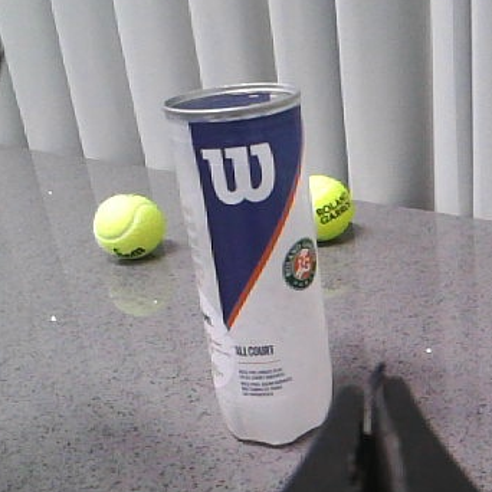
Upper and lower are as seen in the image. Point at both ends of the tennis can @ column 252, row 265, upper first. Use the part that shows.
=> column 223, row 86 and column 280, row 444
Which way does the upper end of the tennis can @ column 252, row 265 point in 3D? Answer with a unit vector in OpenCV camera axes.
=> x=-0.14, y=-0.89, z=-0.43
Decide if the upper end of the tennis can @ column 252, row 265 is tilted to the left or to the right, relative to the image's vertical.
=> Left.
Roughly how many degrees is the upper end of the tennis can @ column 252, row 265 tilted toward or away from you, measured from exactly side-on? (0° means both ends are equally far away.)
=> Toward by 29 degrees.
